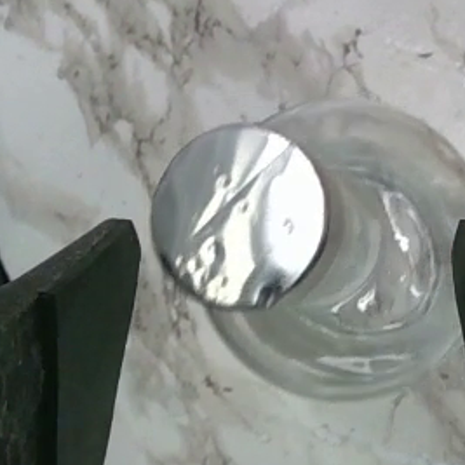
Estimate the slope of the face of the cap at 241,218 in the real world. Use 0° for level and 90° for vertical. 0 degrees
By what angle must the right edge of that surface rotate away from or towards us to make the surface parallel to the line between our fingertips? Turn it 11 degrees away from us
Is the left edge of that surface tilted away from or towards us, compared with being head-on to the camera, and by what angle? 18 degrees away from us
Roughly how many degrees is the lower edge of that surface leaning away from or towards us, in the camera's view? 5 degrees towards us
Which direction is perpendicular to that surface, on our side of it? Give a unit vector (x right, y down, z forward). [-0.31, -0.07, -0.95]
